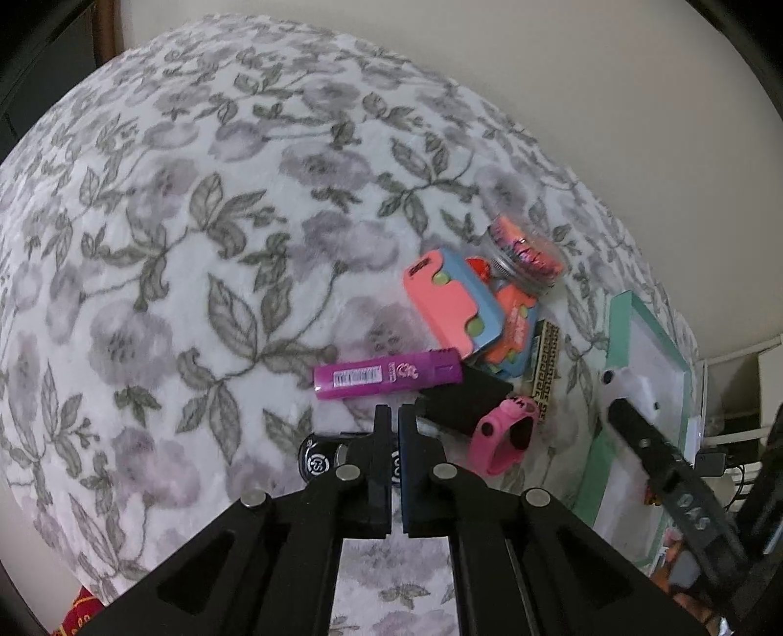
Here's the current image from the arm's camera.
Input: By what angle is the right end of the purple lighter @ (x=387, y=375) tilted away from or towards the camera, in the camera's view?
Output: towards by 6°
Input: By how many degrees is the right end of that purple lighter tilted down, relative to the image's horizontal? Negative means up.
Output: -9
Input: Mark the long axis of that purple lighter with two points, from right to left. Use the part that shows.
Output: (x=461, y=363) and (x=314, y=385)
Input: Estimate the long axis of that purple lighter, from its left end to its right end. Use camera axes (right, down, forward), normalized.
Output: [0.98, -0.17, -0.06]
